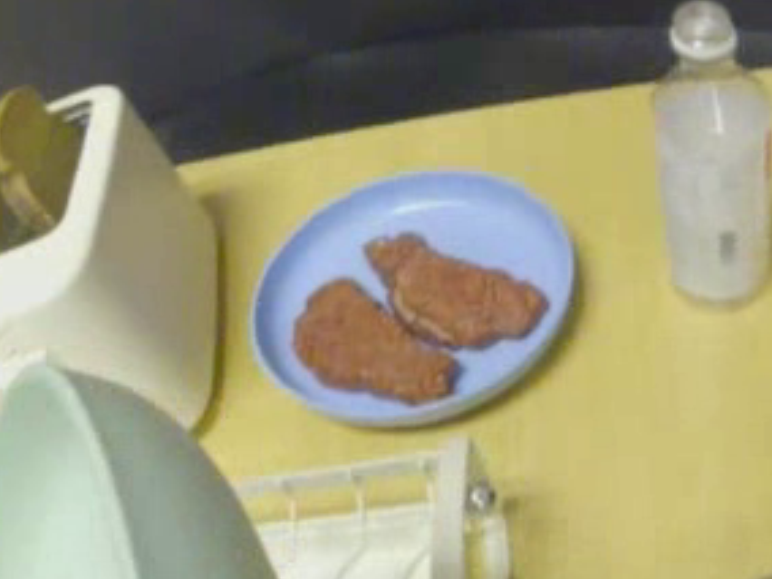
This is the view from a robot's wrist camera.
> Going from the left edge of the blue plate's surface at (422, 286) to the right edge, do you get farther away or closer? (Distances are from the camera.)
Closer
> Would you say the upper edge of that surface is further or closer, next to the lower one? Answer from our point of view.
Further
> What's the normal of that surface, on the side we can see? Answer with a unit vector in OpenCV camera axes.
[-0.28, -0.67, -0.69]
